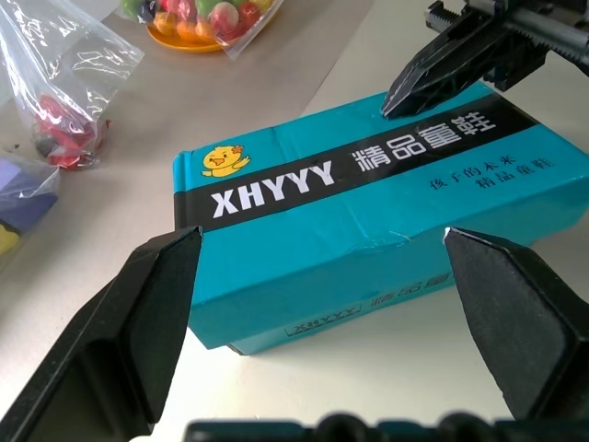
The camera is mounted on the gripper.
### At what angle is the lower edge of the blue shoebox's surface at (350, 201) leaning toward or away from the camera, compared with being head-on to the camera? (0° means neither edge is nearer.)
toward by 42°

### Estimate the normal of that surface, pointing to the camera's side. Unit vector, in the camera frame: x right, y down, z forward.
(-0.19, -0.62, -0.76)

